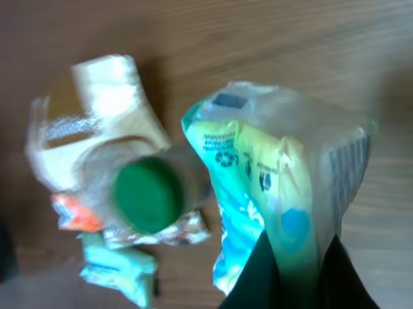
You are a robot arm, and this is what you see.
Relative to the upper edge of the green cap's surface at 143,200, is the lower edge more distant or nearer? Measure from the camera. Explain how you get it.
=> Normal (right, down, forward): (-0.60, 0.30, -0.74)
Result: more distant
